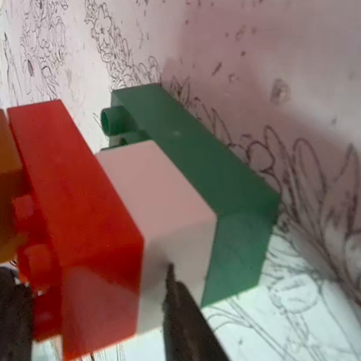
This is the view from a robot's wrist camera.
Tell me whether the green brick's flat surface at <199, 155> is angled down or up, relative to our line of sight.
Up
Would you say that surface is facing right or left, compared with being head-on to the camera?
Right
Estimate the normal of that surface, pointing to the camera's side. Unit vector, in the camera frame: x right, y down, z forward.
(0.09, -0.77, -0.64)
